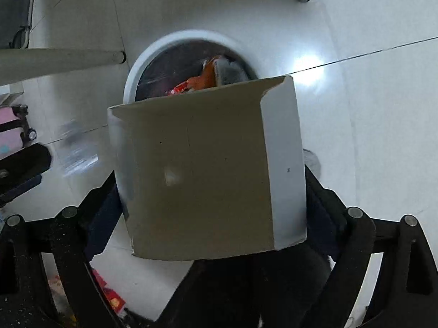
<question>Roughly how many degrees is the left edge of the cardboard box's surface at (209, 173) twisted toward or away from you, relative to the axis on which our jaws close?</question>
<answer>4 degrees away from me</answer>
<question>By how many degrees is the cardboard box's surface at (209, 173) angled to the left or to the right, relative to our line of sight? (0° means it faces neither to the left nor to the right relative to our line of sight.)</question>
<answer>5 degrees to the left</answer>
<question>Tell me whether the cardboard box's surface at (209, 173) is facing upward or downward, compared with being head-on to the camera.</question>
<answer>downward</answer>
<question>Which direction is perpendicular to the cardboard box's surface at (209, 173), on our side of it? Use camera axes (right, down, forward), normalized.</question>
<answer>(-0.04, 0.16, -0.99)</answer>
